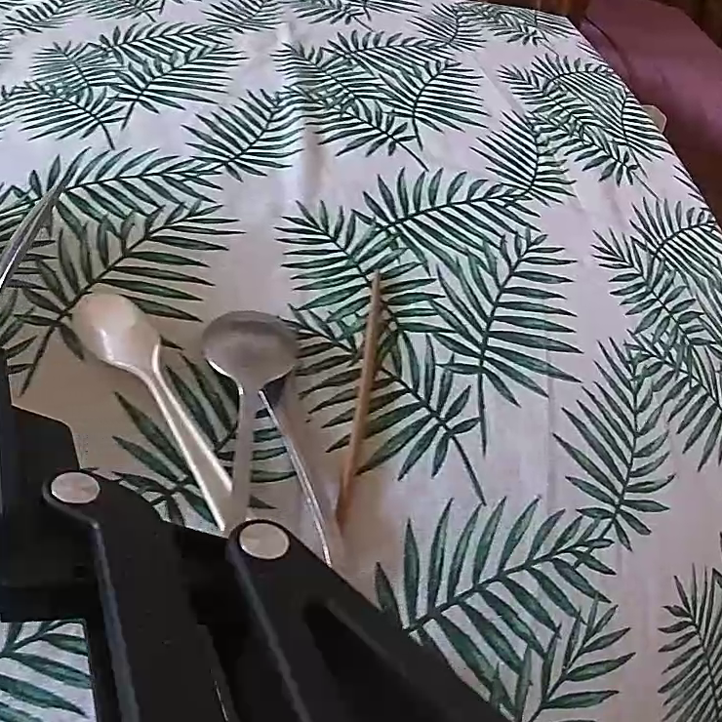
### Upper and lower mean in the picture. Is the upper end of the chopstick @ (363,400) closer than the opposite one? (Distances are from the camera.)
No.

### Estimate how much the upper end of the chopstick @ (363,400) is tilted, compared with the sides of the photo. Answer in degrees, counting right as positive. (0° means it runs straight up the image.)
9

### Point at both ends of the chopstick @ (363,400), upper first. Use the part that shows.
(378,273) and (336,526)

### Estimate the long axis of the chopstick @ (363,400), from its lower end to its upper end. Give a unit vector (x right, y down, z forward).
[0.10, -0.79, 0.61]

